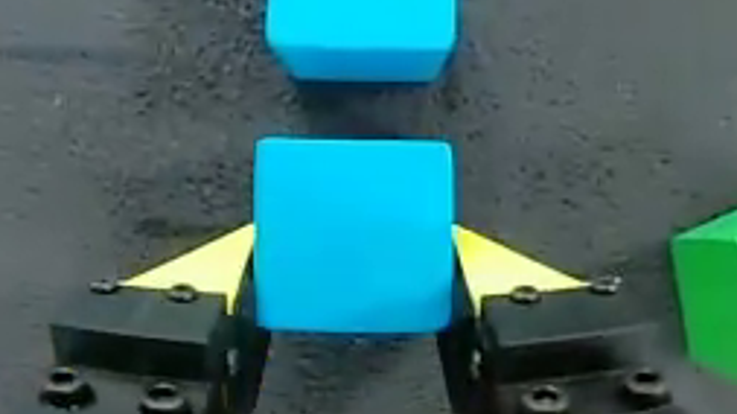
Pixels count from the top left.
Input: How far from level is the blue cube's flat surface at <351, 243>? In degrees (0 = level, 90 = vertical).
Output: 5 deg
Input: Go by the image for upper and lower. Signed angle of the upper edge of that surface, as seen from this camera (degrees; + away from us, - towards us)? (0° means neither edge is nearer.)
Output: -9
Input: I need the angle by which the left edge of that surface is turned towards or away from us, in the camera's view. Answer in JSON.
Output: {"direction": "away", "degrees": 2}
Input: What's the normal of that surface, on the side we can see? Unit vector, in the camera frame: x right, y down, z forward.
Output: [0.00, 0.10, -0.99]
